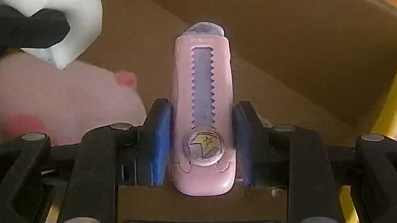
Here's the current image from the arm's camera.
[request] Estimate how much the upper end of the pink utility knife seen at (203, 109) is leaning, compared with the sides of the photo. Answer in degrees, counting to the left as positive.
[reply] -1
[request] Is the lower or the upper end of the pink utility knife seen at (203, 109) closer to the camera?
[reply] The lower end.
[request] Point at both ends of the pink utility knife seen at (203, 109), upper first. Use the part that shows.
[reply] (205, 22) and (202, 196)
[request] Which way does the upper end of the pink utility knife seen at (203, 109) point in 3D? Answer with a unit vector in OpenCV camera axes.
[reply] [0.02, -0.92, 0.39]
